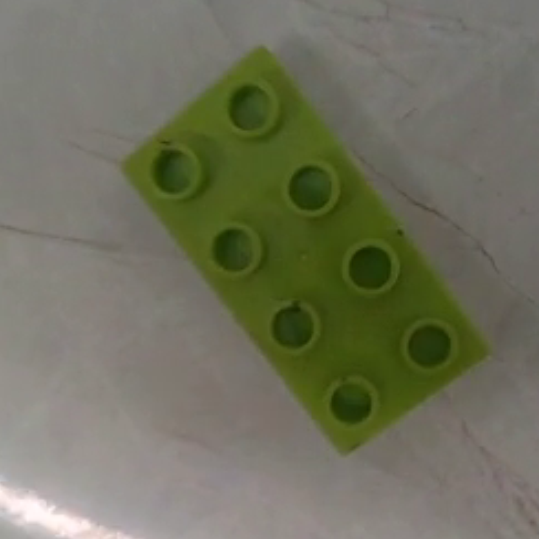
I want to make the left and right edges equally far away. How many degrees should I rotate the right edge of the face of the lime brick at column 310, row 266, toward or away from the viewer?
turn it away from the viewer by 3 deg

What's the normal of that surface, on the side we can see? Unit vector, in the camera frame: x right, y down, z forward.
(-0.11, 0.02, -0.99)

